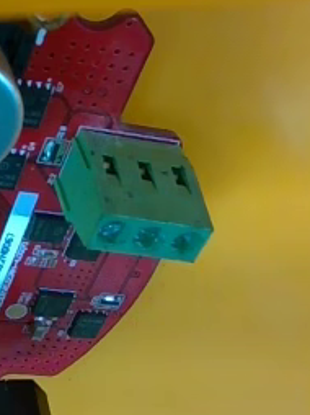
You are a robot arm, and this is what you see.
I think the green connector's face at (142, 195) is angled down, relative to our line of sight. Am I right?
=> No
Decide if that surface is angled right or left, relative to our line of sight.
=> Right
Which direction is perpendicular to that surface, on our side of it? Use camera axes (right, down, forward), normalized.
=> (0.43, -0.57, -0.70)
